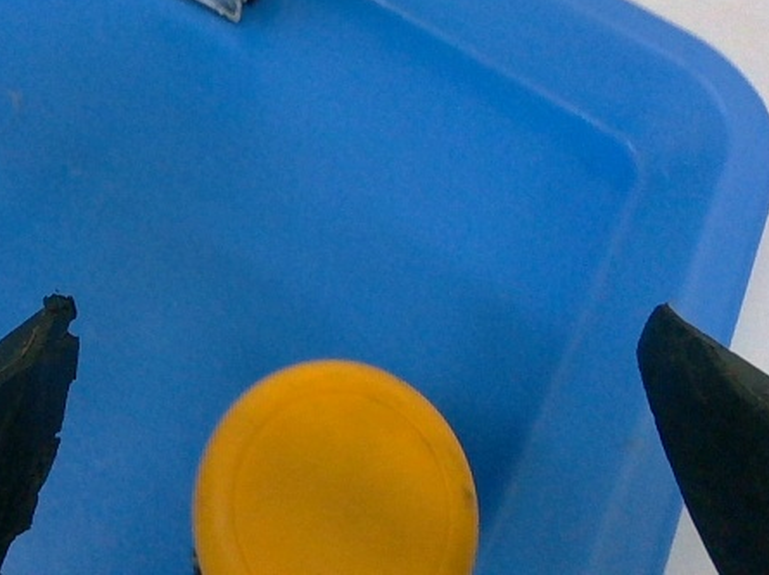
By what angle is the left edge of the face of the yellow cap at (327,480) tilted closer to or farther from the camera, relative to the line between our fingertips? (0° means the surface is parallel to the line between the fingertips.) 4° closer.
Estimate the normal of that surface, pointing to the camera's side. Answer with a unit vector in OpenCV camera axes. [0.18, -0.30, -0.94]
